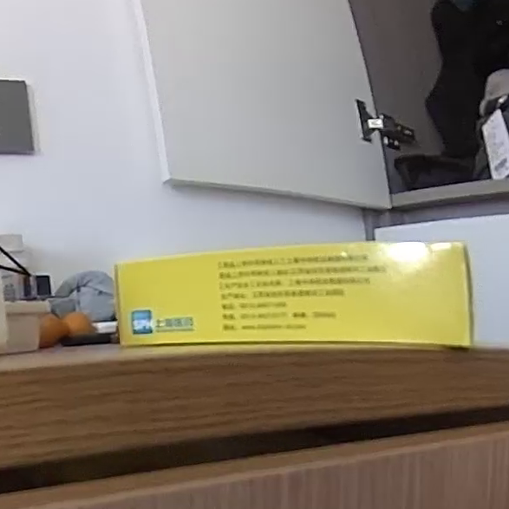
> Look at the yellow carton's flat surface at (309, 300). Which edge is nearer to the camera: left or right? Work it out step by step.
Normal (right, down, forward): x=-0.35, y=-0.09, z=-0.93
Result: right
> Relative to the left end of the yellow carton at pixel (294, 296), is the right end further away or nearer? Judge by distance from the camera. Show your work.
Ends: right (470, 296); left (116, 307)
Axis, left to right (right, down, forward): x=0.93, y=-0.10, z=-0.35
Result: nearer
